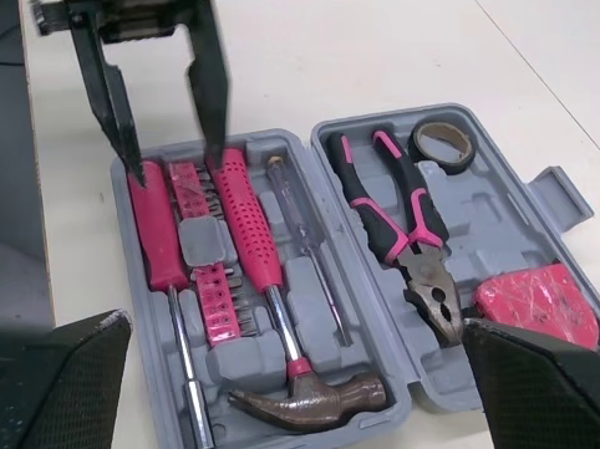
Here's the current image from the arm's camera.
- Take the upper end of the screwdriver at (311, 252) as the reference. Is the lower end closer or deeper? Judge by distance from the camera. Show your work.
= Ends: lower (350, 345); upper (270, 157)
Axis, upper to lower (right, down, forward): [0.33, 0.76, -0.56]
Result: Closer
